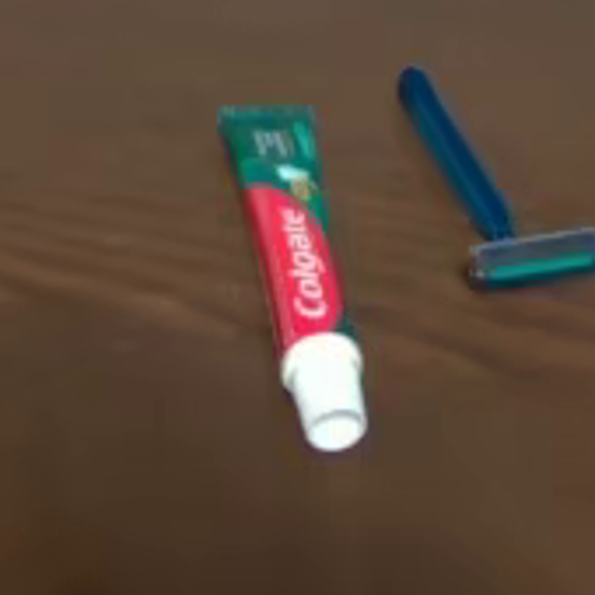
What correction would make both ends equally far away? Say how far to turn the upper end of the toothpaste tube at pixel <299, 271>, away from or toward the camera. Turn it 46° toward the camera.
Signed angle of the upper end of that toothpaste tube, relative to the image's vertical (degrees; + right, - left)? -12
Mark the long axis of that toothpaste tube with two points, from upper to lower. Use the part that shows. <262, 101> and <338, 450>
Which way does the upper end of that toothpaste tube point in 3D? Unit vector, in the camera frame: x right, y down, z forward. [-0.15, -0.71, 0.69]
